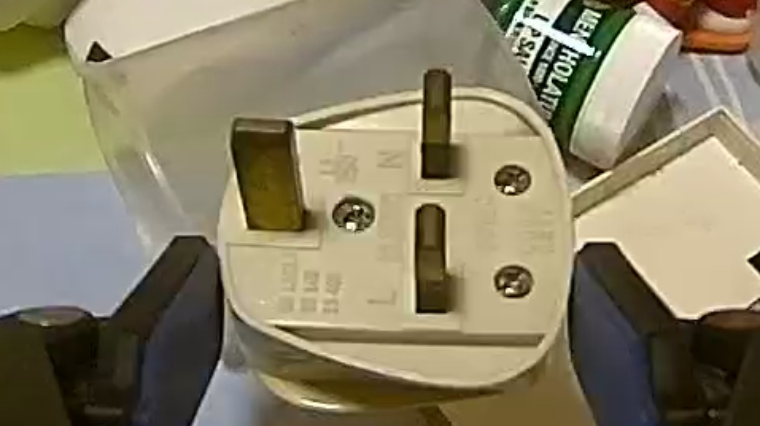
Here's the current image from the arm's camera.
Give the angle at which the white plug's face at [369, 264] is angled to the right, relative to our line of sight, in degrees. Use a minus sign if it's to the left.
-1
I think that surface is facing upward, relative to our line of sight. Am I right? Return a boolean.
true
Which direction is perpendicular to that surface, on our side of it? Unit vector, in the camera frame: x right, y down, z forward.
x=-0.02, y=-0.44, z=-0.90
